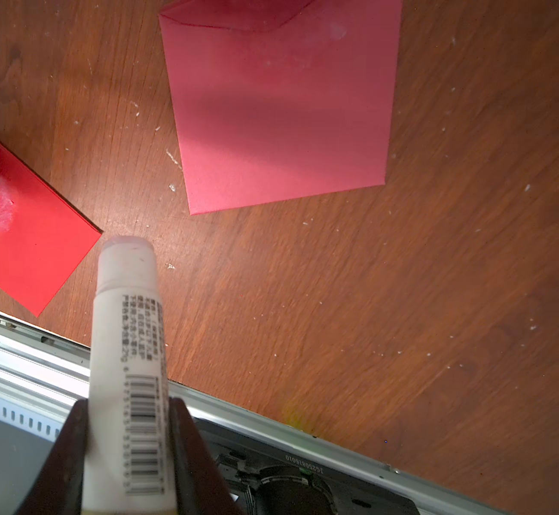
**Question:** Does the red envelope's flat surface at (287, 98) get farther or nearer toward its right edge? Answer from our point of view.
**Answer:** Farther

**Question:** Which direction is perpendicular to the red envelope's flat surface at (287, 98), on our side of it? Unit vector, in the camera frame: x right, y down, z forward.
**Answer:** [0.19, 0.43, -0.88]

